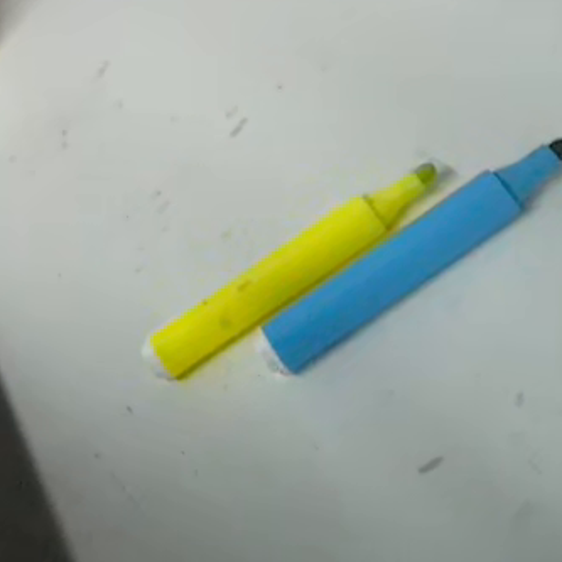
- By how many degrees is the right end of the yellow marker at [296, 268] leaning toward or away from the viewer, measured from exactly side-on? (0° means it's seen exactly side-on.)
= toward by 4°
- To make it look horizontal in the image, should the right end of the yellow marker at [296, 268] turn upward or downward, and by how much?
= turn it down by 34°
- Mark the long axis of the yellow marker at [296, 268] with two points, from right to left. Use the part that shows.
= [440, 171] and [156, 363]
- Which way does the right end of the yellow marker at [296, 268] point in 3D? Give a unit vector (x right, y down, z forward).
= [0.83, -0.55, -0.09]
